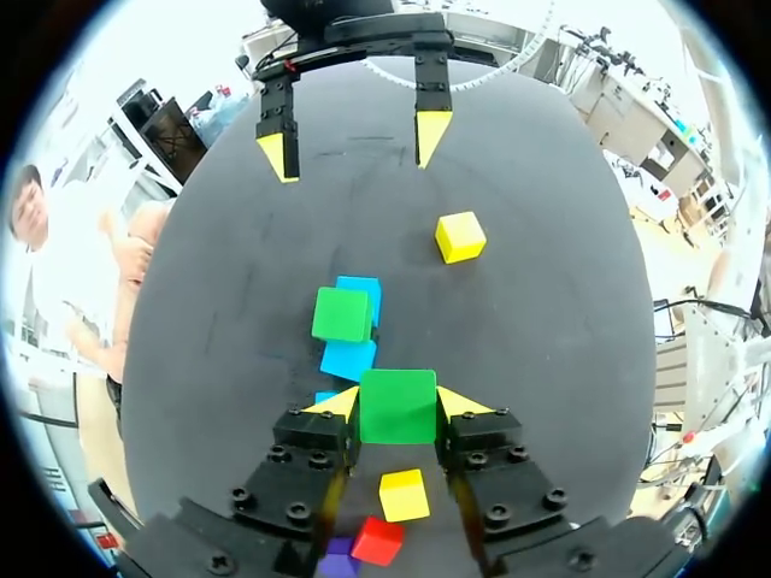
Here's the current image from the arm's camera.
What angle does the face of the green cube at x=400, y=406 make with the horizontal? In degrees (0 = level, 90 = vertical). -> 4°
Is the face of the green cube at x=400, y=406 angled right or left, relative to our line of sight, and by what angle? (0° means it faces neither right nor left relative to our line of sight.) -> left by 1°
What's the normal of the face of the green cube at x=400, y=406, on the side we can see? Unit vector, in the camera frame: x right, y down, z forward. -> [-0.08, -0.41, -0.91]
